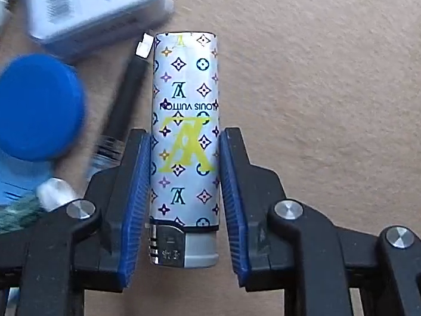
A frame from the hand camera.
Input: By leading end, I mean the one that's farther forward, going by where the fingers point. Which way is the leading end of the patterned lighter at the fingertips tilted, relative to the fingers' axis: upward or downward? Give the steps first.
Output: Ends: upper <183, 32>; lower <185, 267>
Axis, lower to upper (right, down, forward): [-0.02, -1.00, 0.05]
Fingers: [-0.07, -0.53, 0.84]
Result: Upward
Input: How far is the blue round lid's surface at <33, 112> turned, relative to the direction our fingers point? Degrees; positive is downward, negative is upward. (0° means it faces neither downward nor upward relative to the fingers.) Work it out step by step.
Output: Normal (right, down, forward): [-0.03, 0.00, -1.00]
Fingers: [-0.07, -0.53, 0.84]
Result: -32
